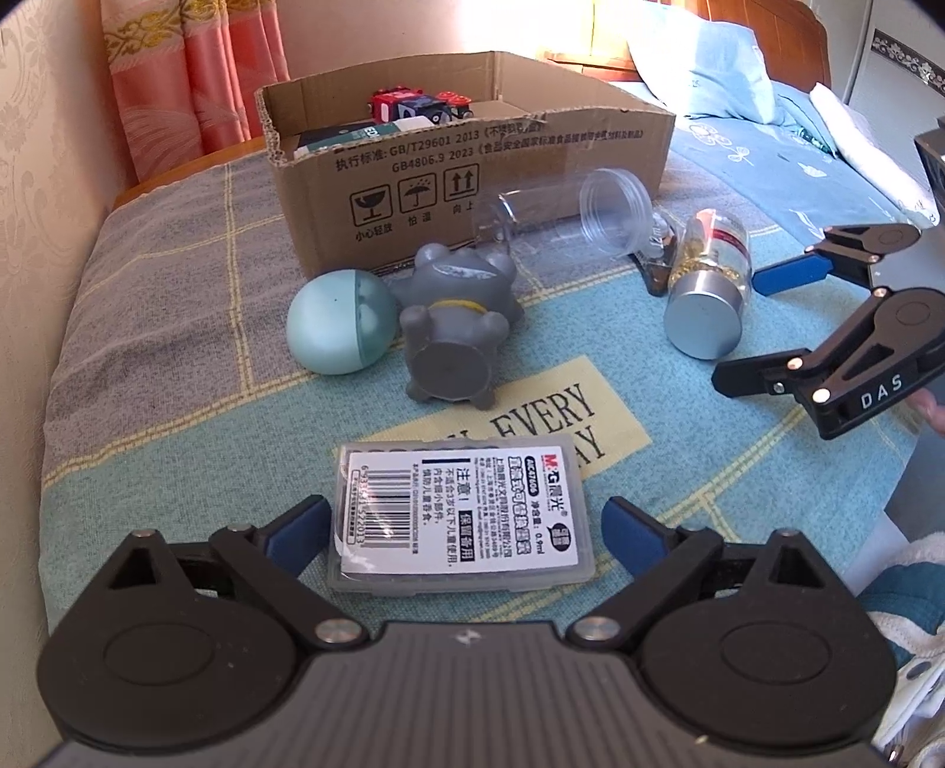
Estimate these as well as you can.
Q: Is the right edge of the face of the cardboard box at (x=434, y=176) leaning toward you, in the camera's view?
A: No.
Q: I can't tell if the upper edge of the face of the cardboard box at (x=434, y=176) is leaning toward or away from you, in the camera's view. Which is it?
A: Toward me.
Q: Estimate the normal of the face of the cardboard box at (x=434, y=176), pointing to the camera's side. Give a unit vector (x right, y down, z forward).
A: (0.47, 0.71, -0.53)
